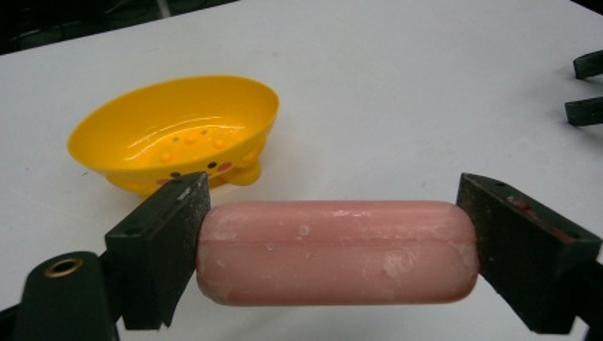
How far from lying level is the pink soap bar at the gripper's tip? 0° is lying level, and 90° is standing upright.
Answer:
3 degrees.
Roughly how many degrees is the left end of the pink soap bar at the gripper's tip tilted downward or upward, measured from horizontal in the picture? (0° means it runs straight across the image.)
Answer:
Downward by 2 degrees.
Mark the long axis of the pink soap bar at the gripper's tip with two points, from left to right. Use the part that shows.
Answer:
[196, 261] and [477, 250]
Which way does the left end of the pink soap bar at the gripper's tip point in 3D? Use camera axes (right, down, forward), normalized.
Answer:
[-1.00, 0.04, -0.01]
